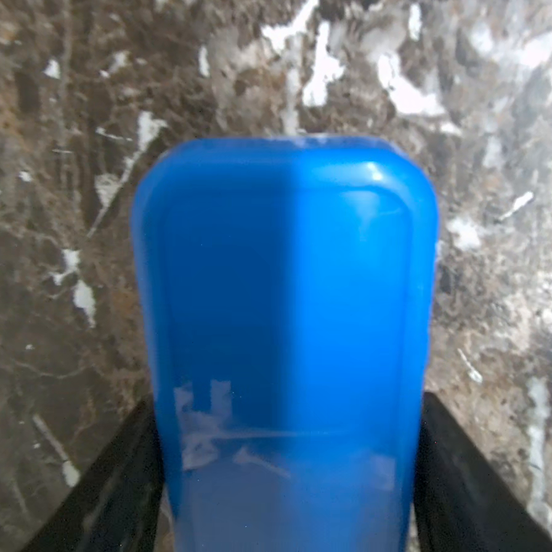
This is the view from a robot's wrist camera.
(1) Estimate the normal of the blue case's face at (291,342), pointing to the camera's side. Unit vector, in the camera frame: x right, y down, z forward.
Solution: (-0.01, 0.46, -0.89)
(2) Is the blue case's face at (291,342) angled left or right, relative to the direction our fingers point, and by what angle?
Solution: 0°
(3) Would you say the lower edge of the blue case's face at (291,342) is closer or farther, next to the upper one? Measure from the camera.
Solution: farther
